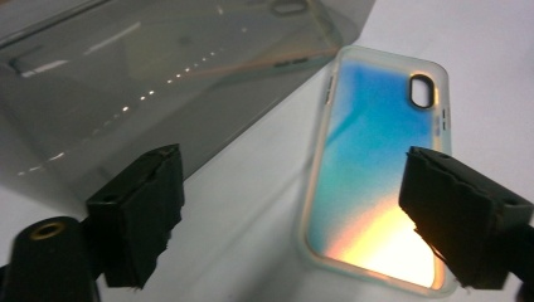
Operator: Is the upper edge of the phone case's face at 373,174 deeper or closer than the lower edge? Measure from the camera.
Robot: deeper
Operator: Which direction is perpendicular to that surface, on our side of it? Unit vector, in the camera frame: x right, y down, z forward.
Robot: [0.07, -0.48, -0.87]
